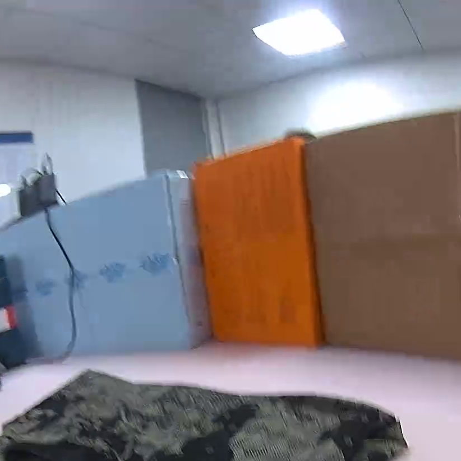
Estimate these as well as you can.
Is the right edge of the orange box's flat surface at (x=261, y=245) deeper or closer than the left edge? closer
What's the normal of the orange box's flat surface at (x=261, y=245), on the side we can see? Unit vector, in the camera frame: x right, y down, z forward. x=-0.68, y=0.06, z=-0.73
